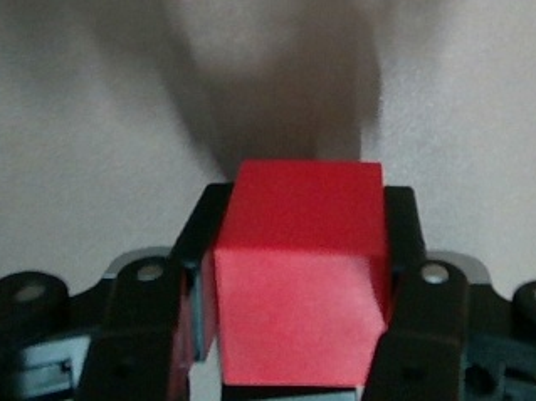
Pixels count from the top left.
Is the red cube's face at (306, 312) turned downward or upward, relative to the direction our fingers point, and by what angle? down by 8°
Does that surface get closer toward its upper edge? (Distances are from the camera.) yes
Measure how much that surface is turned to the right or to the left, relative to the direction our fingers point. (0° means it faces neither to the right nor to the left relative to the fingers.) 0°
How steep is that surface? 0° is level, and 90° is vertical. 11°
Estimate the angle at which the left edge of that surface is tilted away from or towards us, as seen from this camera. away by 4°
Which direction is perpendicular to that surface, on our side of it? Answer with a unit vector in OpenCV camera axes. (-0.11, 0.49, -0.86)
